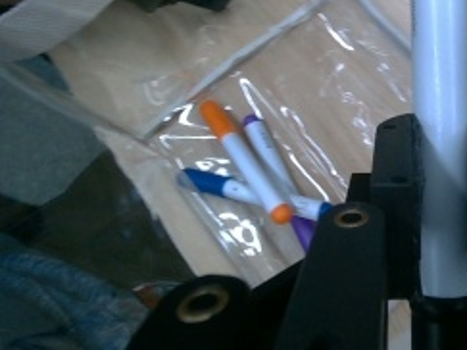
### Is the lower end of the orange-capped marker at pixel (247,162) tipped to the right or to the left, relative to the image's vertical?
To the right.

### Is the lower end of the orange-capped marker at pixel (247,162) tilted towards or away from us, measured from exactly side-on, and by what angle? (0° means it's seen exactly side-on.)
27° towards us.

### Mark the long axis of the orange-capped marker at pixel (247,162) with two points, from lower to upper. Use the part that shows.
(288,221) and (204,101)

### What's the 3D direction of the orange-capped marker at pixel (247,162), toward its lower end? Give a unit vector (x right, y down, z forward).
x=0.49, y=0.76, z=-0.43

